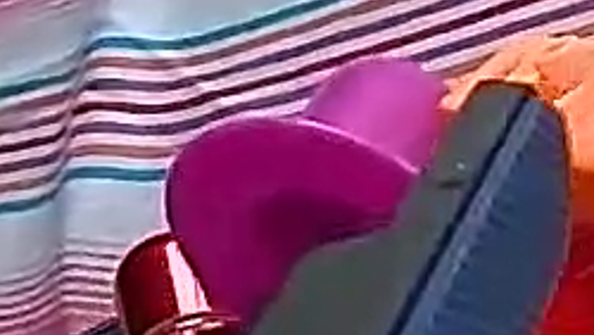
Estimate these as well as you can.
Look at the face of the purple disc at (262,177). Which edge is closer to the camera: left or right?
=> right
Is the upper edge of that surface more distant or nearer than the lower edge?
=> nearer
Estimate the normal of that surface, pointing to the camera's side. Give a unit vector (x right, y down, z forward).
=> [-0.35, 0.61, -0.71]
